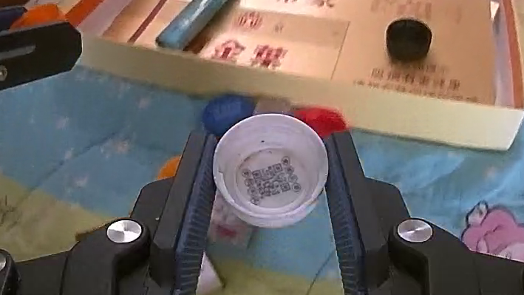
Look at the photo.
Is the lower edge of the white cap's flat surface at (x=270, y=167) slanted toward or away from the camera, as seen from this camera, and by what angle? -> 0 deg
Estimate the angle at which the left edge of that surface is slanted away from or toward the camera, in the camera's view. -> 8 deg away from the camera
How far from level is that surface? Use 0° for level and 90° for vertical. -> 36 deg
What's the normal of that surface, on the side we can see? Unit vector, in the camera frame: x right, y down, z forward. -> x=-0.15, y=-0.04, z=-0.99
